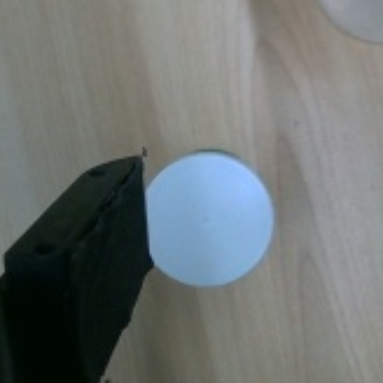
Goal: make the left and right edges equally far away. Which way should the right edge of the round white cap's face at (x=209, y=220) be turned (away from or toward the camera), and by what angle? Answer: turn it away from the camera by 6°
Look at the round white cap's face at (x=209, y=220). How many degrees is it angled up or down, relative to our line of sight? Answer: down by 7°
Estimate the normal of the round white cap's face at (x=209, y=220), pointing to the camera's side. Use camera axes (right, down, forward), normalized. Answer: [-0.14, 0.07, -0.99]
